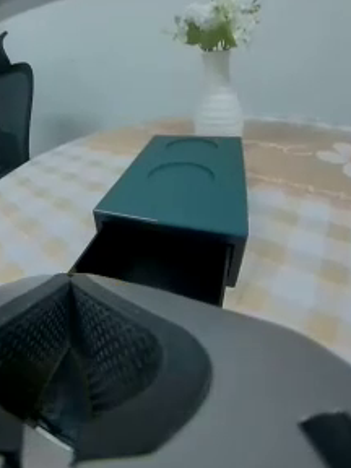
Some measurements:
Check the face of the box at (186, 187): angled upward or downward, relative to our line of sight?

Upward

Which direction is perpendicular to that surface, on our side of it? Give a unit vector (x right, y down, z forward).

x=0.02, y=-0.75, z=-0.66

